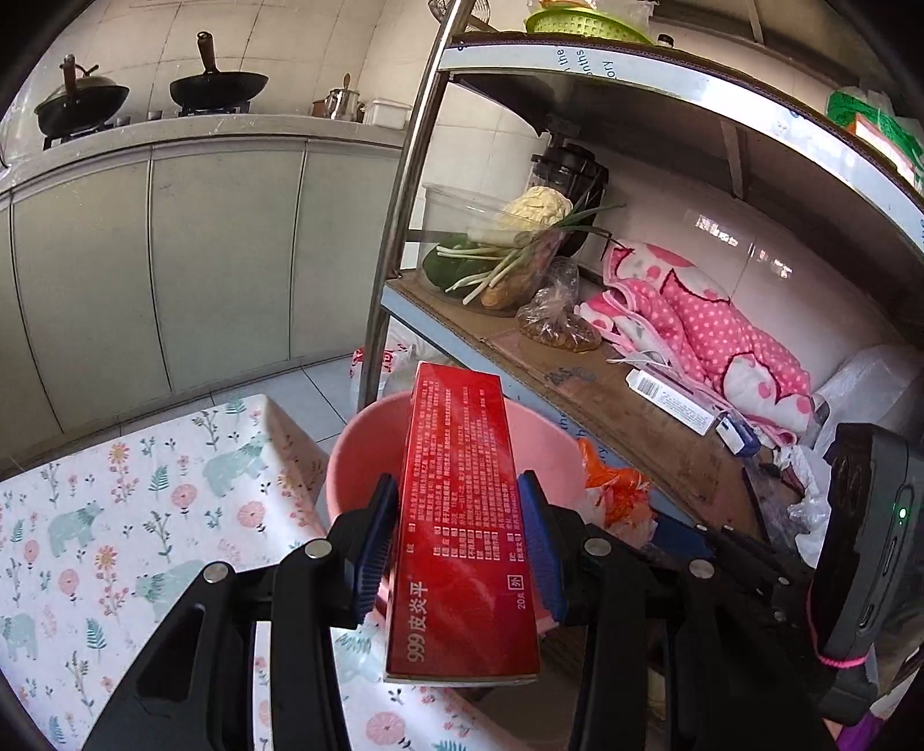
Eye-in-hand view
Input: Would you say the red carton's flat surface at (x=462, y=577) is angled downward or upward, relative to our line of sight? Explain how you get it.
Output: Normal (right, down, forward): [0.23, -0.76, -0.61]
Result: Upward
